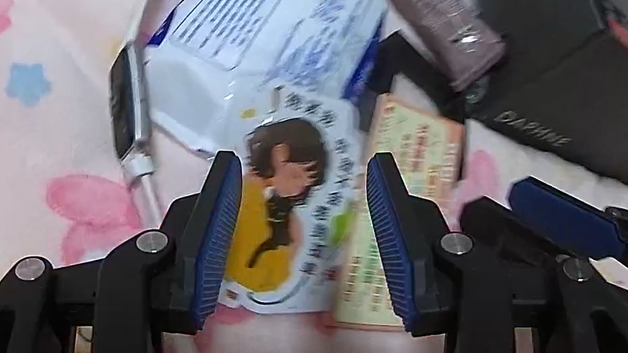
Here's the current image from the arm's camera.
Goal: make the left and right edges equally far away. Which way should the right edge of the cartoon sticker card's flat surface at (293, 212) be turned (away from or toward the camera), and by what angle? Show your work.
Normal (right, down, forward): [0.45, -0.01, -0.89]
Result: Turn it 24° toward the camera.
